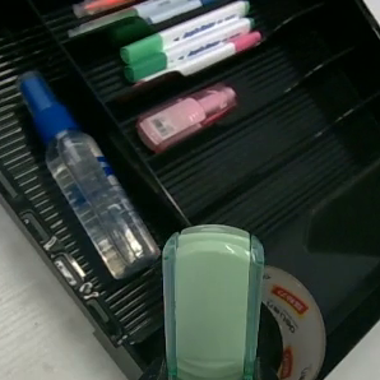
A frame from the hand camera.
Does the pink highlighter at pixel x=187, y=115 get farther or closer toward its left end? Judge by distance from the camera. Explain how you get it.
Ends: left x=141, y=139; right x=234, y=91
Axis, right to left (right, down, forward): x=-0.70, y=0.44, z=-0.56
Result: Closer.

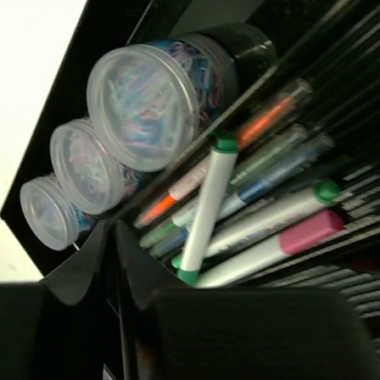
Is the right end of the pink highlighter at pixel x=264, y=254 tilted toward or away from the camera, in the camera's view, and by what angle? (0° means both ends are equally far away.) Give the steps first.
Ends: right x=339, y=216; left x=196, y=288
Axis, left to right (right, down, forward): x=0.56, y=-0.52, z=-0.65
Result: Toward the camera by 39°.

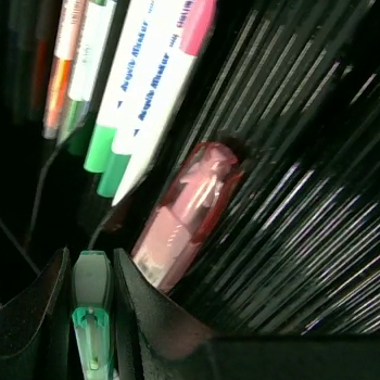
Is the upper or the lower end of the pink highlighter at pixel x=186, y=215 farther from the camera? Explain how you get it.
Ends: lower x=146, y=282; upper x=227, y=147
Axis, upper to lower (right, down, forward): x=-0.40, y=0.72, z=0.57
Result: The lower end.

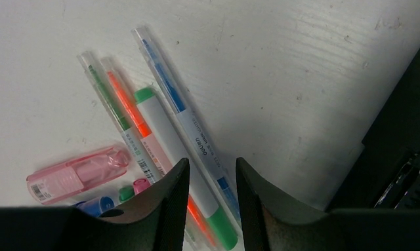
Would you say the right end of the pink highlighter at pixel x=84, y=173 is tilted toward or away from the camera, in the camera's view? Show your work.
Ends: right x=129, y=155; left x=30, y=194
Axis, left to right (right, down, forward): x=0.92, y=-0.36, z=-0.19
Result: Toward the camera.

